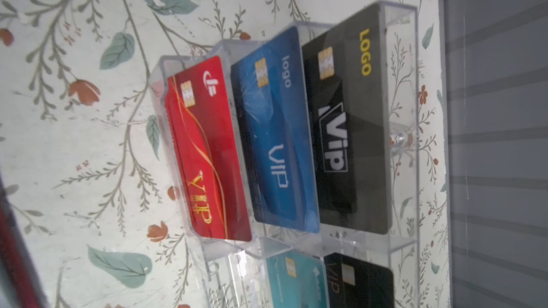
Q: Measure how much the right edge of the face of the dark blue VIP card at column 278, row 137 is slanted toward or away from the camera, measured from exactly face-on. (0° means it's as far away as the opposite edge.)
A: 46° toward the camera
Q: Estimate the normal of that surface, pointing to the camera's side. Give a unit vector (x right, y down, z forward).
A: [-0.73, 0.12, -0.67]
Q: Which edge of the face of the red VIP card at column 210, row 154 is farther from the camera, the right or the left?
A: the left edge
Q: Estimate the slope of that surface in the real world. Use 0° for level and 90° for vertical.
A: 60°
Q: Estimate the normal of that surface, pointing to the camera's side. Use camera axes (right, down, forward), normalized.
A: [-0.57, 0.09, -0.82]
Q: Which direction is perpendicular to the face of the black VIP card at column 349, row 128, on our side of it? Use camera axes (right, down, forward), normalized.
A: [-0.77, 0.13, -0.63]
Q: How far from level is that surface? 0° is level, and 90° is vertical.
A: 76°
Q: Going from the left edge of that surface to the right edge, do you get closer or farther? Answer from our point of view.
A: closer
